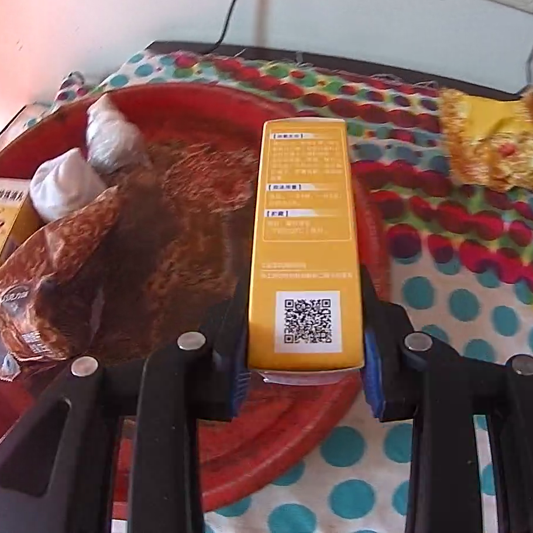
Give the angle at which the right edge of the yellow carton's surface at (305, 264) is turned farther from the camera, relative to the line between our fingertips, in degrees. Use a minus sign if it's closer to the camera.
0

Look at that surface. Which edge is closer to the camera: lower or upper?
Lower.

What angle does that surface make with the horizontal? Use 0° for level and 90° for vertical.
8°.

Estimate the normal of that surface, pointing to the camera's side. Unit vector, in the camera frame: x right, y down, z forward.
x=-0.08, y=-0.38, z=-0.92

